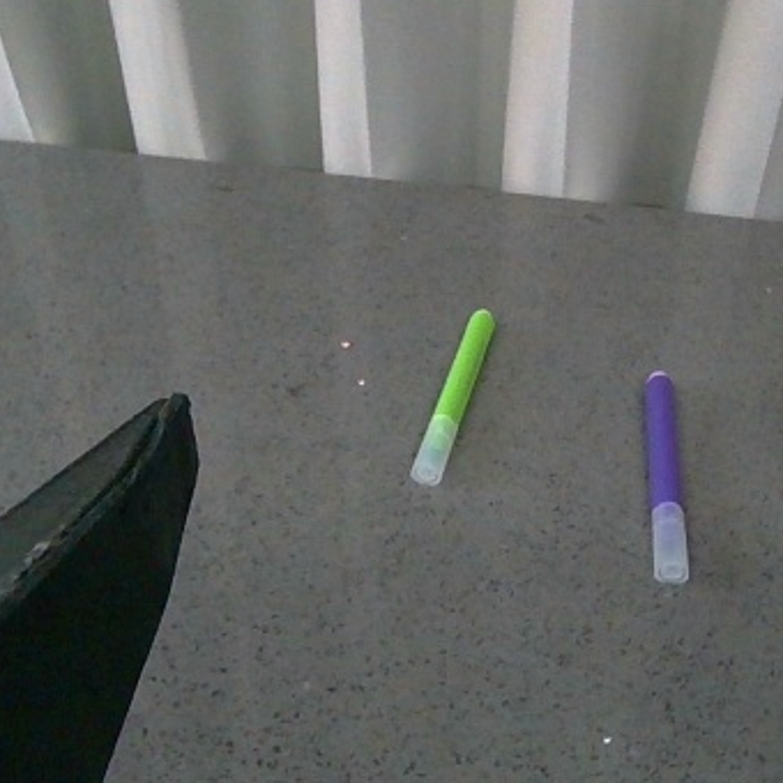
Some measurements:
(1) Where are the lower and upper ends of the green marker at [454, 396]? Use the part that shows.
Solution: [422, 484] and [486, 310]
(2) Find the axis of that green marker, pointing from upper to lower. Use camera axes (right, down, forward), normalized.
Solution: x=-0.30, y=0.66, z=-0.69
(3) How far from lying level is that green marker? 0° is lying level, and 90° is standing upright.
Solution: 2 degrees
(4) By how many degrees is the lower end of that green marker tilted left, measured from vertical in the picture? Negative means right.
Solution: 20
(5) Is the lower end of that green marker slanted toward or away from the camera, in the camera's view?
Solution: toward
